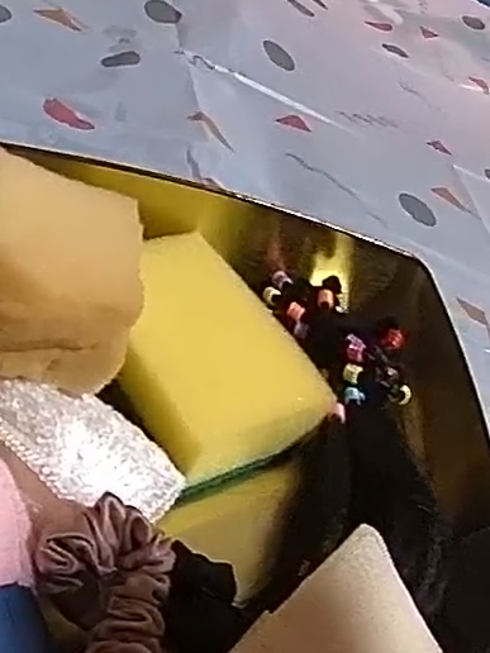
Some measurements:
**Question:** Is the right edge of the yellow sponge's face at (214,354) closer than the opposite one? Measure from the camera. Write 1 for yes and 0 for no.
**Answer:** 0

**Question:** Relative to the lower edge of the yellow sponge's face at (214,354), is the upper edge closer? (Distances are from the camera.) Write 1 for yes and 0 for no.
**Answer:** 0

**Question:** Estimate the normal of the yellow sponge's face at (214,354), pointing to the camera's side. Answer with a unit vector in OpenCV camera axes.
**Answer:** [0.34, -0.70, -0.63]

